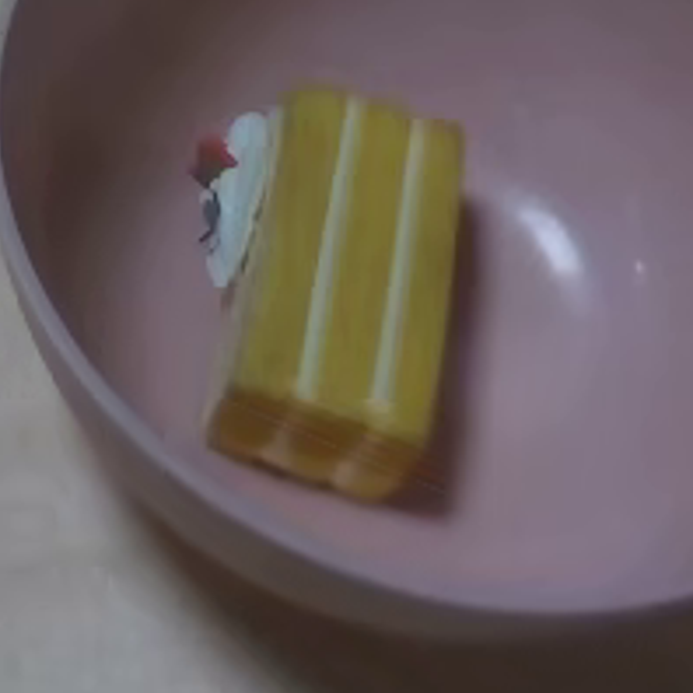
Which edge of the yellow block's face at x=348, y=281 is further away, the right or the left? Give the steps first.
Normal (right, down, forward): [0.24, -0.42, -0.87]
Result: Right.
